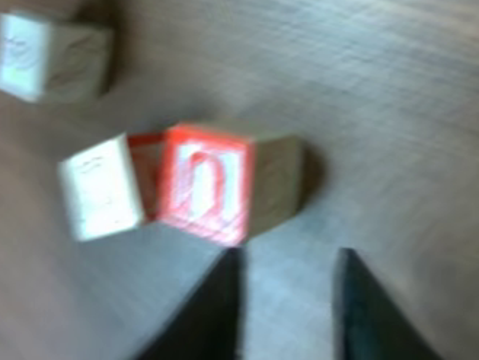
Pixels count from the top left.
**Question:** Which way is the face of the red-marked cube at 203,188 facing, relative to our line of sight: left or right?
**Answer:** left

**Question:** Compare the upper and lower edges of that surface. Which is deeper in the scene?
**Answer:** lower

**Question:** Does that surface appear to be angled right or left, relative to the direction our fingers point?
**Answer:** left

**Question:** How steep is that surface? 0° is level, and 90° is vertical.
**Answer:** 1°

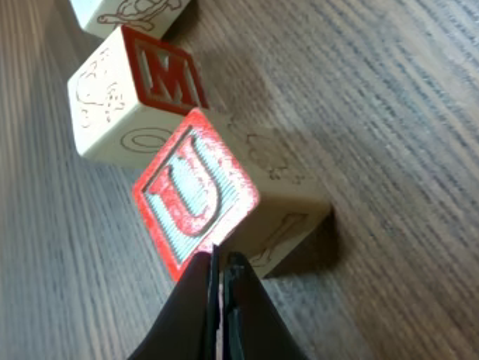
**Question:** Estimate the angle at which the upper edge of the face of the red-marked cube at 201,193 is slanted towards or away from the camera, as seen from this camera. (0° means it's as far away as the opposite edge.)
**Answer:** 7° away

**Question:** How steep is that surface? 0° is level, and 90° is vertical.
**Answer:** 2°

